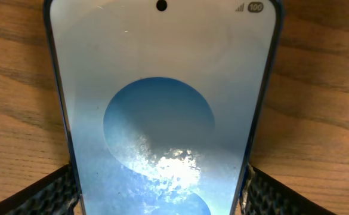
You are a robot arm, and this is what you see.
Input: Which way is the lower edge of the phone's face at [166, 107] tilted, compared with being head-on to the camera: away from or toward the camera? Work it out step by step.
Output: Normal (right, down, forward): [0.06, 0.35, -0.93]
Result: Away
